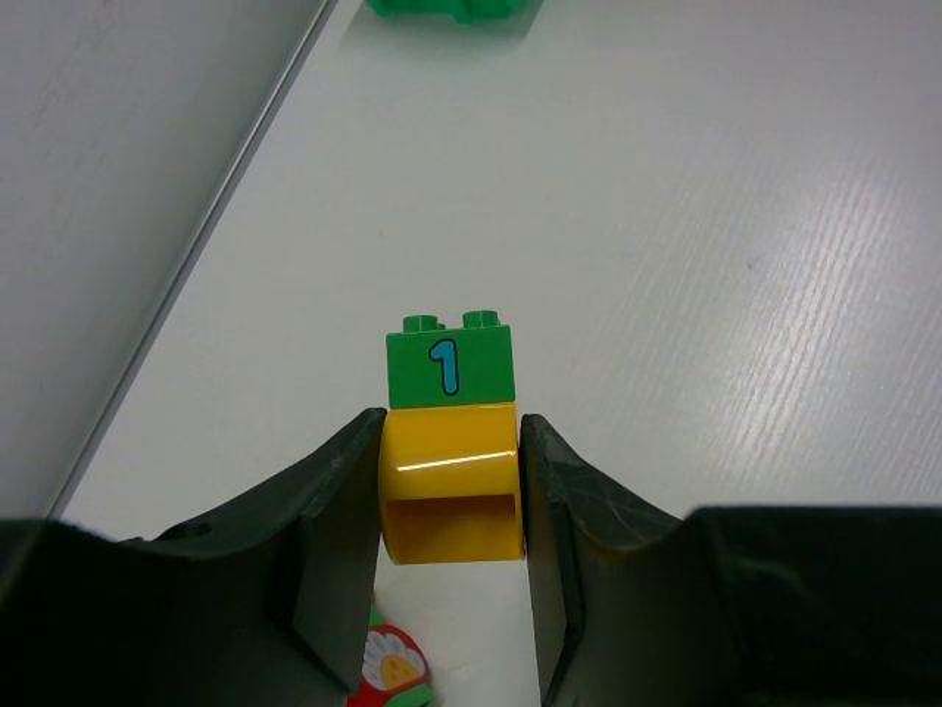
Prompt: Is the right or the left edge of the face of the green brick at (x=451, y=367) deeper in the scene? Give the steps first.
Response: Normal (right, down, forward): (-0.13, -0.16, -0.98)
Result: left

